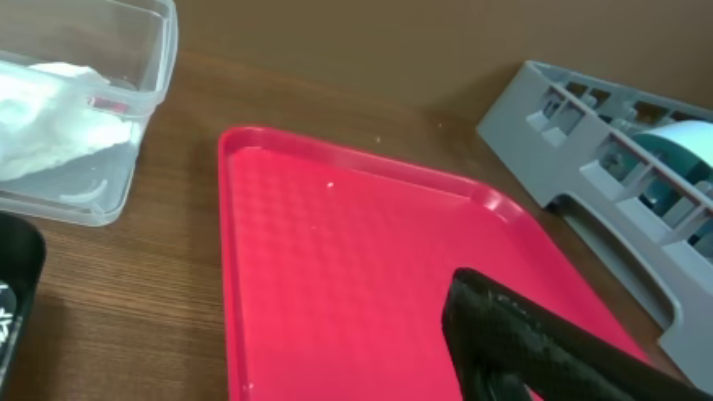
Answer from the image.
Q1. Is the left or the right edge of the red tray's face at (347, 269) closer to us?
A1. the left edge

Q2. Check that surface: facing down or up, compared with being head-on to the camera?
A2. up

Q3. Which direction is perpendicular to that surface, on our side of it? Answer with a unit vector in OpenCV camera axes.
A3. (0.42, -0.74, -0.52)

